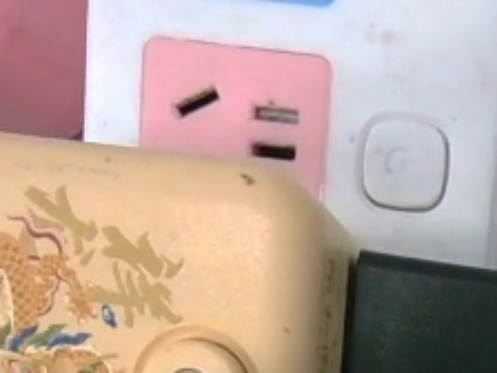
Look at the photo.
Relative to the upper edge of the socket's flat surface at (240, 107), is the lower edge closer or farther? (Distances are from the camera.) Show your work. Normal (right, down, forward): (-0.28, -0.17, -0.94)
Result: closer
